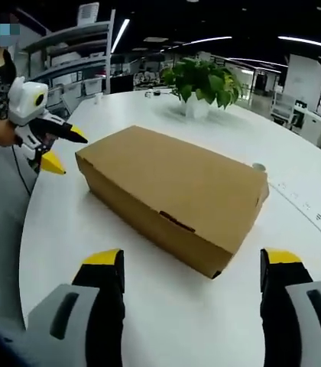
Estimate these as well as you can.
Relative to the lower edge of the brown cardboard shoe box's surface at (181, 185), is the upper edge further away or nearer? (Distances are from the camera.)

further away

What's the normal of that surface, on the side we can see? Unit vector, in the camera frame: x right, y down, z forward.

(-0.04, -0.77, -0.64)

